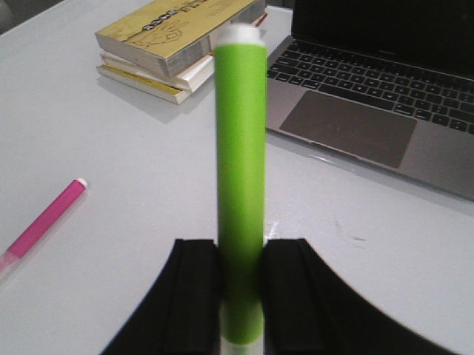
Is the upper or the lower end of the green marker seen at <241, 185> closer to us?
the upper end
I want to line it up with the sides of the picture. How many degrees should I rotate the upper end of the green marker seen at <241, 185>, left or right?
0°
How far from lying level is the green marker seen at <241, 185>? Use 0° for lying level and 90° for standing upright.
56°
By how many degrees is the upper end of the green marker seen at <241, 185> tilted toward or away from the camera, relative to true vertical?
away from the camera by 33°
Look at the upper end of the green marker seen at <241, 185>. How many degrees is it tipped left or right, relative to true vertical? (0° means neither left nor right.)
right by 8°
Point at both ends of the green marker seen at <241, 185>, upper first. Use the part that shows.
<242, 23> and <240, 353>
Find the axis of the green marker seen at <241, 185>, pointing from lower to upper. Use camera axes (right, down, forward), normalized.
[0.00, -0.96, -0.29]
